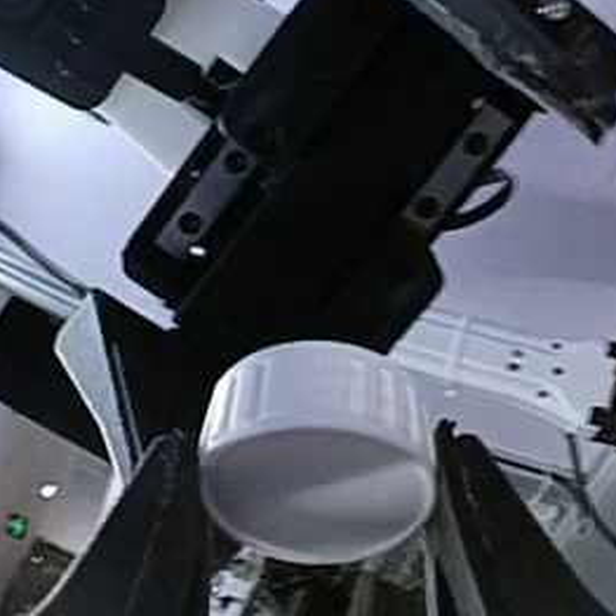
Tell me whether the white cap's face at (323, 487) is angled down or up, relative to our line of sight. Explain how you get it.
Normal (right, down, forward): (-0.03, 0.61, -0.79)
Result: Down.
